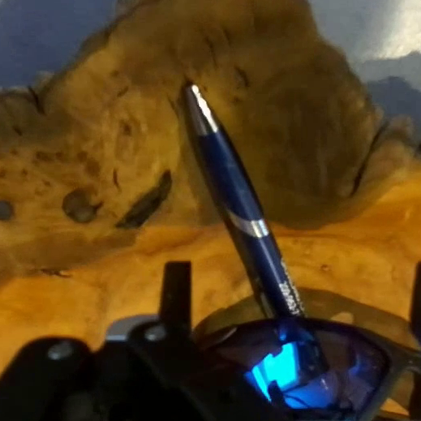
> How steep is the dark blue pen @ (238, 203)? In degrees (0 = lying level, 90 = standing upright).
8°.
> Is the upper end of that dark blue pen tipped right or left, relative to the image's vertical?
Left.
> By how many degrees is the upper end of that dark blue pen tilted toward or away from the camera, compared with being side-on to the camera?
Toward by 31°.
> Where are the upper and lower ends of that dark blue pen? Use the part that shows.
(188, 84) and (288, 321)
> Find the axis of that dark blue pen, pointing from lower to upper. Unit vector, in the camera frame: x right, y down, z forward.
x=-0.36, y=-0.80, z=-0.48
